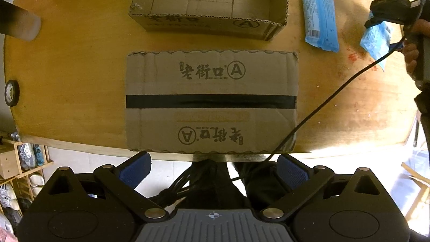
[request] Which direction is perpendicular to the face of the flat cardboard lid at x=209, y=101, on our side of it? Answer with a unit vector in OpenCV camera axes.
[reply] x=0.00, y=0.12, z=-0.99
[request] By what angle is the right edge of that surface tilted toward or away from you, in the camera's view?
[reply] 2 degrees toward
